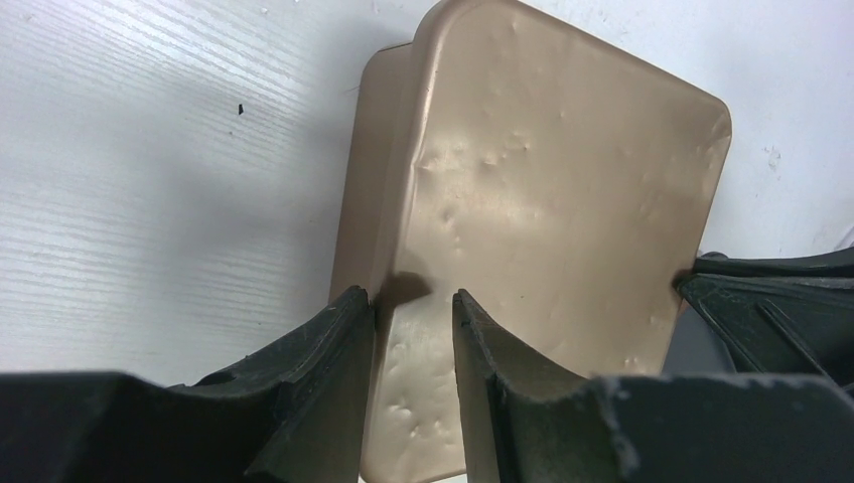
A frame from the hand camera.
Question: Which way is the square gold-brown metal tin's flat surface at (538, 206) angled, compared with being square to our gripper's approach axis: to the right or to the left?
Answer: right

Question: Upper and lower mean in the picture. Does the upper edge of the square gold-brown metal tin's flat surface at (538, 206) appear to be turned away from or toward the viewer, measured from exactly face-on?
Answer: toward

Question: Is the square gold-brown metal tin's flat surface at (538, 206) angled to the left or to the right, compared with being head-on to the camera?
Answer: right

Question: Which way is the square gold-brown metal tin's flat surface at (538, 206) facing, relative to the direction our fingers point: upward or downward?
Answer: up

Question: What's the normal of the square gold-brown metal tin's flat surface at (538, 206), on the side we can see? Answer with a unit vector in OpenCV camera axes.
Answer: (0.48, 0.23, -0.85)

